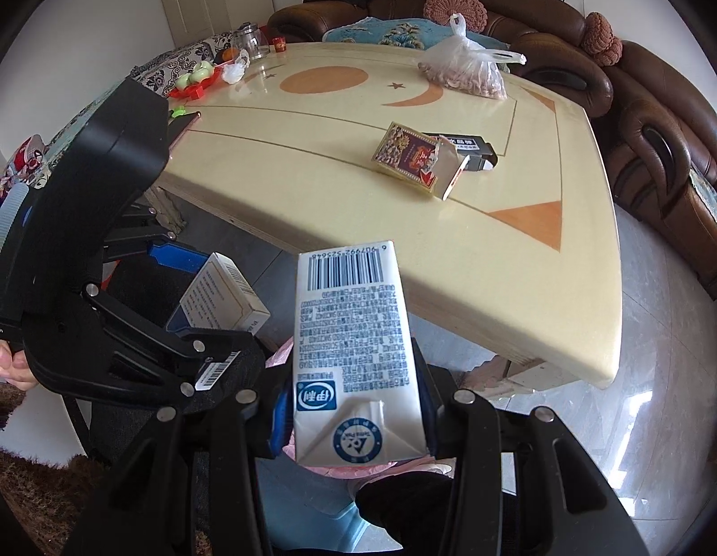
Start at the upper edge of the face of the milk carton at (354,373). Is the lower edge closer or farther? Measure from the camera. Closer.
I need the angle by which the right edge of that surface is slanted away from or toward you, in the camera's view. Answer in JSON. {"direction": "toward", "degrees": 9}
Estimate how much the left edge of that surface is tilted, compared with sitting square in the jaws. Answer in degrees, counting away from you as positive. 9
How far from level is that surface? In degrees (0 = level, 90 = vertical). 5°.
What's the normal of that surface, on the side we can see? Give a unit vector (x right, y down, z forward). [-0.14, -0.50, -0.86]
